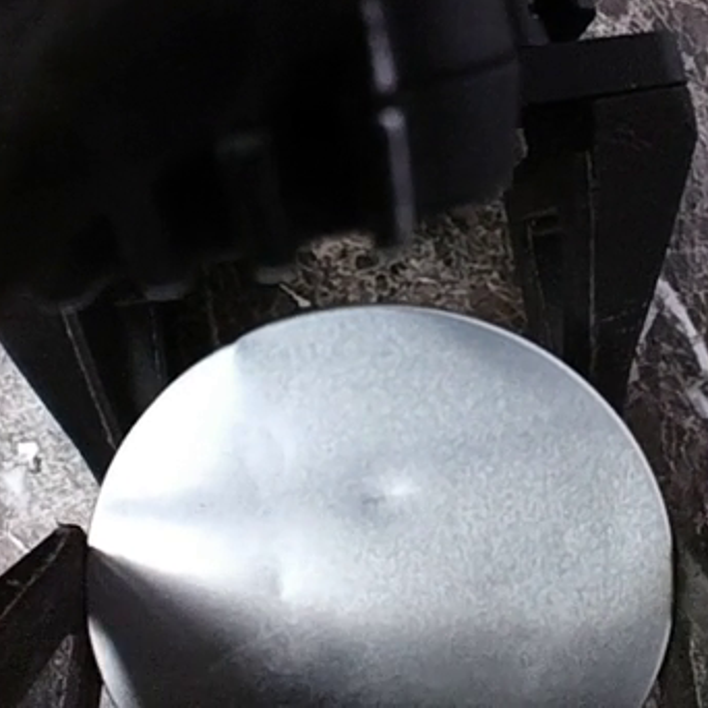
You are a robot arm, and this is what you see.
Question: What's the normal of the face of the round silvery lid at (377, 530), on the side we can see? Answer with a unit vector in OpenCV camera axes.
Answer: [-0.04, -0.27, -0.96]

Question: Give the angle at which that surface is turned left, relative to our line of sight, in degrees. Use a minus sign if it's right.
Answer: 0

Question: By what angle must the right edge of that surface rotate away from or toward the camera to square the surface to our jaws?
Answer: 0°

